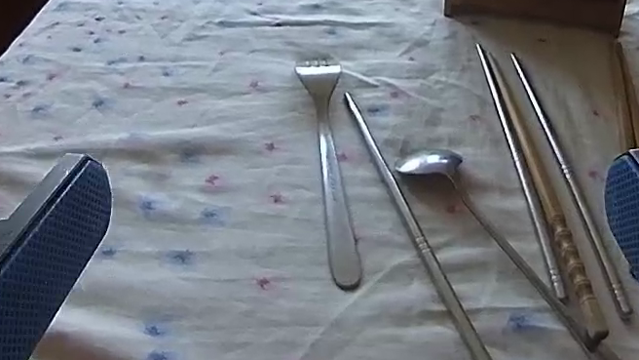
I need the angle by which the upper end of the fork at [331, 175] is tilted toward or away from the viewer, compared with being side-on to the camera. 47 degrees away from the viewer
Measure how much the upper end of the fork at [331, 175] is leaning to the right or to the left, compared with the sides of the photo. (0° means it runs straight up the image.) 8 degrees to the left
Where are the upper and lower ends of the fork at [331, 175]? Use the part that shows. [315, 60] and [348, 289]
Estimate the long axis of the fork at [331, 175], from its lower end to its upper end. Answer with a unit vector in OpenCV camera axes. (-0.08, -0.71, 0.70)
